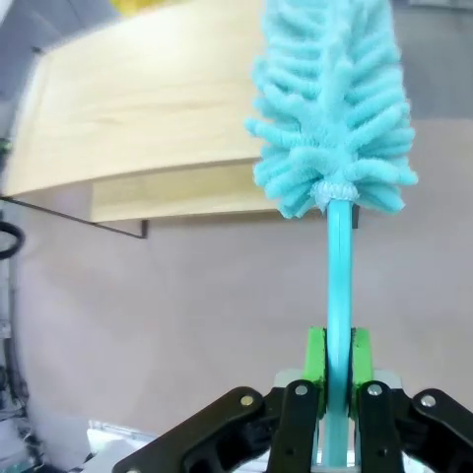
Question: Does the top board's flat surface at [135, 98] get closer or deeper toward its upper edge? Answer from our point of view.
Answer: Deeper.

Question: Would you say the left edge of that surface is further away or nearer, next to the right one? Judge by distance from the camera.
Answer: Further away.

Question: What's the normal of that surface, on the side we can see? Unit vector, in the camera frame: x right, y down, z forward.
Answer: x=-0.29, y=-0.13, z=-0.95

